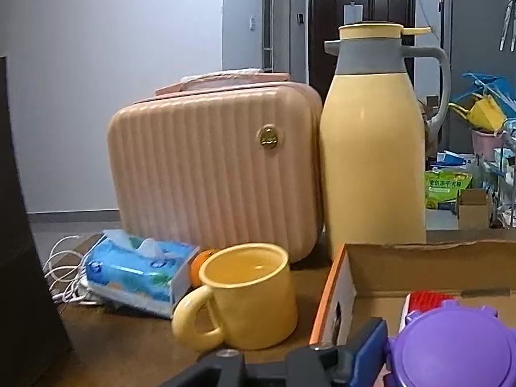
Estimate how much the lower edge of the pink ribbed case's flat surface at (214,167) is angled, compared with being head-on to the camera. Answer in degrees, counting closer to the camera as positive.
-15
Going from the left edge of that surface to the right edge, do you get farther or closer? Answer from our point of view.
closer
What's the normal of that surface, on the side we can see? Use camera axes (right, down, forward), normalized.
(-0.28, 0.30, -0.91)
